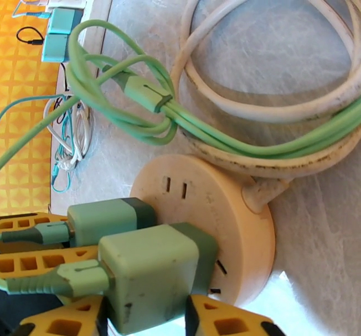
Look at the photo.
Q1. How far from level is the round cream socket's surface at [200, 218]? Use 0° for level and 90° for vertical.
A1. 1°

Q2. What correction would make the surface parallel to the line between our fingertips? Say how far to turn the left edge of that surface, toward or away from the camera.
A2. turn it toward the camera by 57°

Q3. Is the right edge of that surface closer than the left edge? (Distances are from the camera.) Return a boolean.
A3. true

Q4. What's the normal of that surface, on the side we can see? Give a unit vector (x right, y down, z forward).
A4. (-0.75, 0.04, -0.66)

